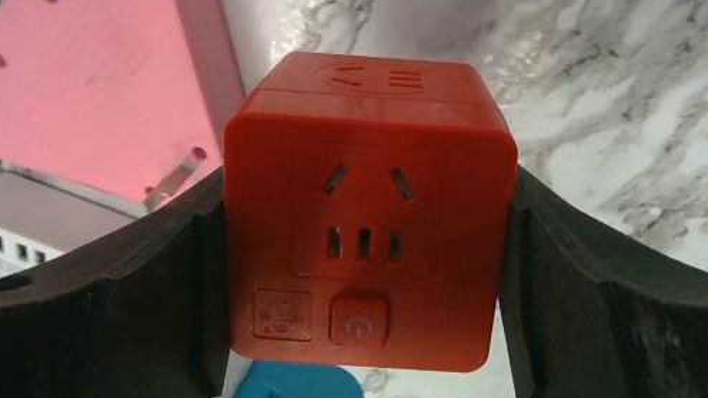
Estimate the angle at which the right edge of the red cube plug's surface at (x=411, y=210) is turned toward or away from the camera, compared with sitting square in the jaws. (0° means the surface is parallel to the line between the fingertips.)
0°
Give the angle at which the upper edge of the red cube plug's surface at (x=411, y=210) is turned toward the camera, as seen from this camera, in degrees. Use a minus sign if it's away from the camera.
25
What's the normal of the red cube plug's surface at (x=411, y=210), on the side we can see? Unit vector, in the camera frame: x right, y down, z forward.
[-0.07, 0.40, -0.91]
